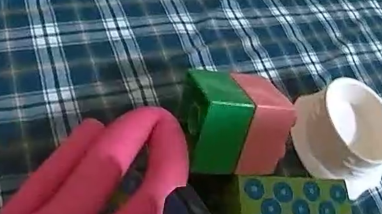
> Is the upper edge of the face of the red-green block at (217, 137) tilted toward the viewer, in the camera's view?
Yep.
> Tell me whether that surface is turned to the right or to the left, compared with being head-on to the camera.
Right.
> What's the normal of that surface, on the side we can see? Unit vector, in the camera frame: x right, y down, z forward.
x=0.29, y=0.44, z=-0.85
